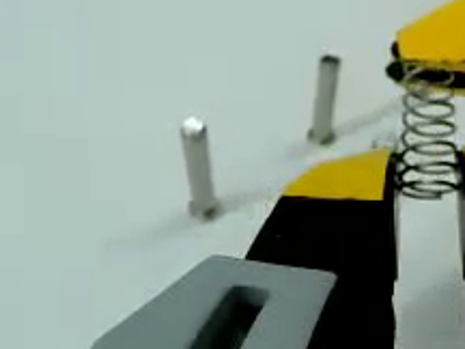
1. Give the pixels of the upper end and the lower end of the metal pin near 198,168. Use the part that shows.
193,117 and 205,218
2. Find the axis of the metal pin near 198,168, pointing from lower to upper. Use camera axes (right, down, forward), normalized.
x=-0.01, y=-0.69, z=-0.73
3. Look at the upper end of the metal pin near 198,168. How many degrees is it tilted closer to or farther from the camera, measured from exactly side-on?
Closer by 46 degrees.
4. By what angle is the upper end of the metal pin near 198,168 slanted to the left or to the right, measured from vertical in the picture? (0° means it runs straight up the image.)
Left by 7 degrees.
